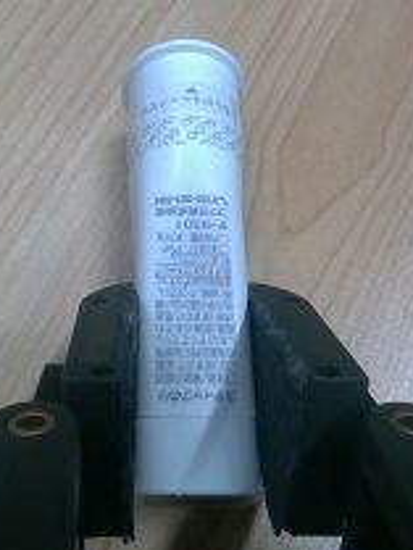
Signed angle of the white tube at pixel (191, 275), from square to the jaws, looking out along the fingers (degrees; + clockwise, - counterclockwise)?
-1
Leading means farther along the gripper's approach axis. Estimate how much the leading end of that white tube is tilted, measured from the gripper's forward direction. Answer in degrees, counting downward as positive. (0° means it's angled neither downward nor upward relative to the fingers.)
-58
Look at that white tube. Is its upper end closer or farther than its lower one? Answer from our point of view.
Farther.
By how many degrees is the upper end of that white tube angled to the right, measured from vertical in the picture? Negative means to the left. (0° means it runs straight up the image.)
-3
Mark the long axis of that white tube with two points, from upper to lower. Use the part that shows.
(180, 40) and (200, 499)
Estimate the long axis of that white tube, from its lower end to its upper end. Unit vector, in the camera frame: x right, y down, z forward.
x=-0.05, y=-0.95, z=0.32
